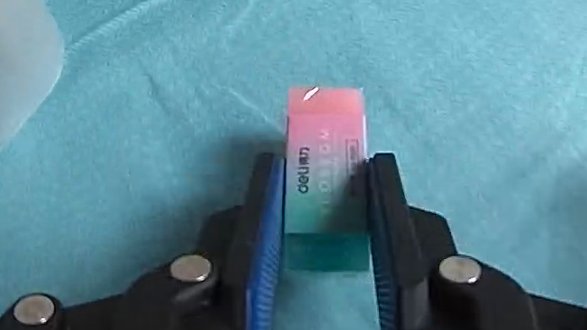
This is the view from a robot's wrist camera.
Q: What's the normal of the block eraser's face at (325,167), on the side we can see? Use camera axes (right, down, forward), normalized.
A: [-0.05, -0.41, -0.91]
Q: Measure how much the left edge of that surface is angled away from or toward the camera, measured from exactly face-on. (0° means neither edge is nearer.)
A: 0 degrees
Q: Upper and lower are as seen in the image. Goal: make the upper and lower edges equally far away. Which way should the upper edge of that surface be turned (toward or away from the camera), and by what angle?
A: turn it 24 degrees toward the camera
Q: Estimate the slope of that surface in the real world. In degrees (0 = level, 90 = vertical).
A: 1 degree
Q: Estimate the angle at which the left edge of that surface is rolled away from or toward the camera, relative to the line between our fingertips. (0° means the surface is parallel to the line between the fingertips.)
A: 0 degrees
